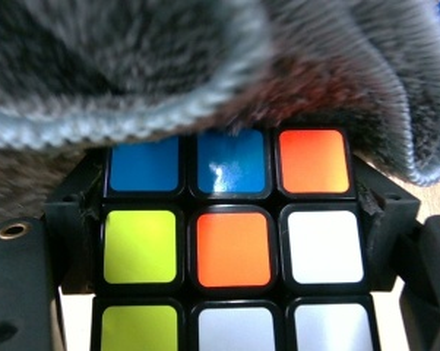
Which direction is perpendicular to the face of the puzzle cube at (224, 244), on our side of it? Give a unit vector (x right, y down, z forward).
x=0.07, y=-0.27, z=-0.96
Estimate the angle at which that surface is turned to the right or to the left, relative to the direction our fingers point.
0°.
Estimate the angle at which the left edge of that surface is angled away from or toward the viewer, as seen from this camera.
5° toward the viewer.
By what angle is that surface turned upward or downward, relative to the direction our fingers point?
34° upward.
